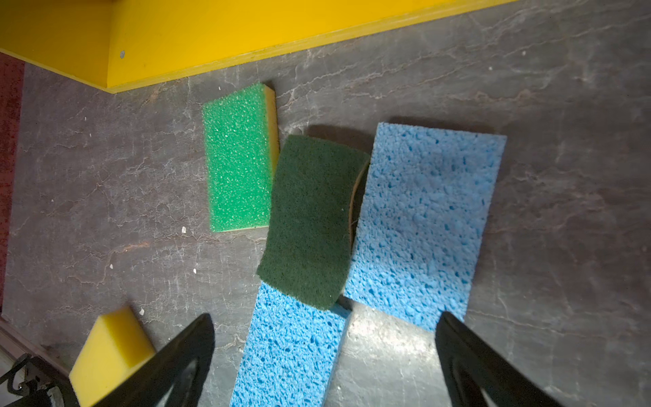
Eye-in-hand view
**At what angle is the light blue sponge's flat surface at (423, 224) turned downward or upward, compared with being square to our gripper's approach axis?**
29 degrees upward

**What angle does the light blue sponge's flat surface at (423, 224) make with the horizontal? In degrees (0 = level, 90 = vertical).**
0 degrees

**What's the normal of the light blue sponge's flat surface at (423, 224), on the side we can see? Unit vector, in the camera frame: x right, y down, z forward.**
x=-0.36, y=-0.02, z=-0.93

